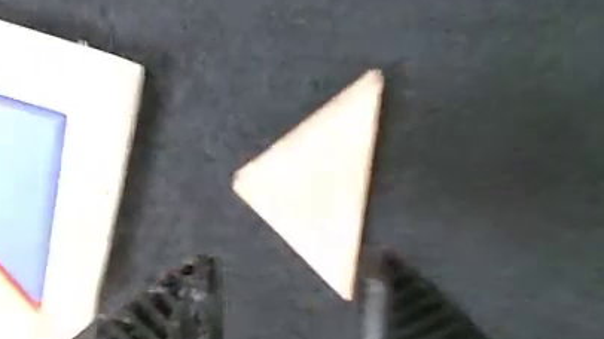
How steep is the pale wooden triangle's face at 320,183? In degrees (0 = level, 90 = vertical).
1°.
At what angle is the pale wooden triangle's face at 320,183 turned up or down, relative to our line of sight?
Down by 31°.
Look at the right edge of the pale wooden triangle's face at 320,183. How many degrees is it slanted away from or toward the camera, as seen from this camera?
Toward the camera by 1°.
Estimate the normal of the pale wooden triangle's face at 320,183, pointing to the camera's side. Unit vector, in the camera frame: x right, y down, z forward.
x=-0.04, y=0.50, z=-0.87
